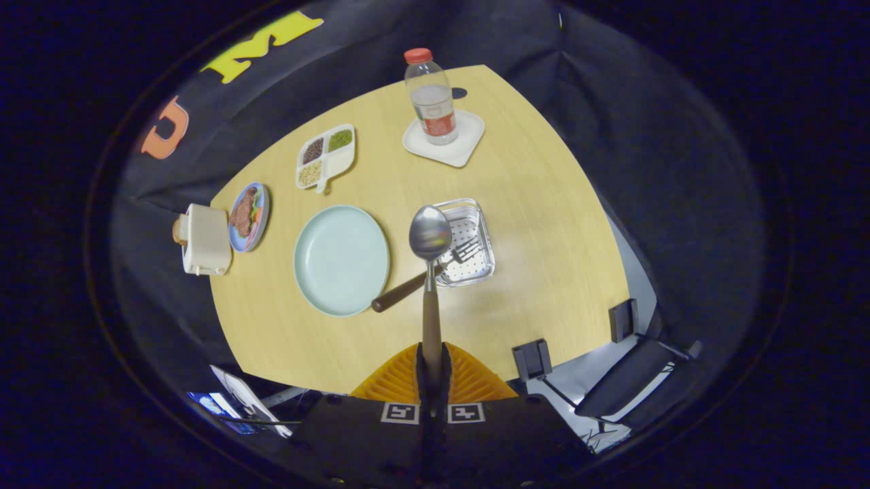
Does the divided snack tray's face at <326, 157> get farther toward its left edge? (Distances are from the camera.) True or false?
True.
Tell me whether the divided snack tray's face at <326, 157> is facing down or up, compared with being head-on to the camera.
Up.
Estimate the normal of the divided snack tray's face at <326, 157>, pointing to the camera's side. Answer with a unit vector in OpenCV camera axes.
(-0.14, -0.14, -0.98)
